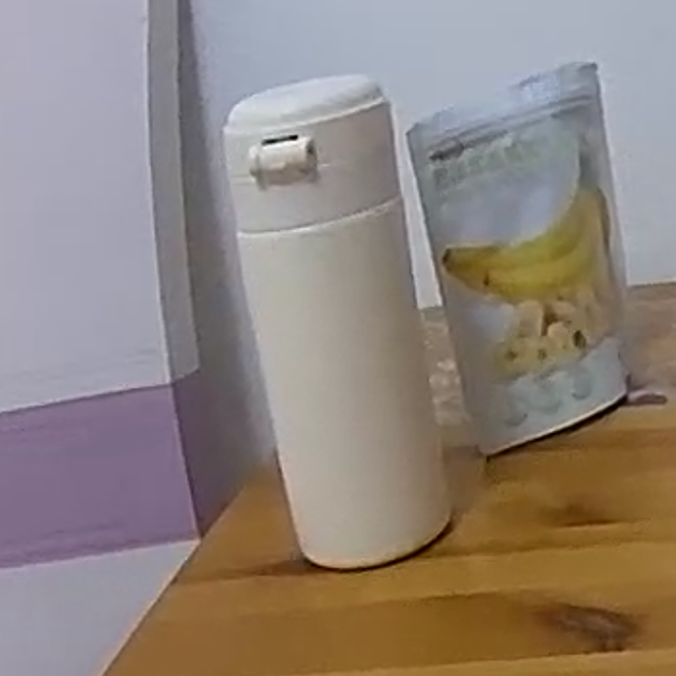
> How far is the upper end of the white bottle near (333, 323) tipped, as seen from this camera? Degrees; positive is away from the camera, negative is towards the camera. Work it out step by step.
Ends: upper (297, 81); lower (384, 564)
Axis, lower to upper (right, down, forward): [-0.20, -0.94, -0.28]
Result: -16
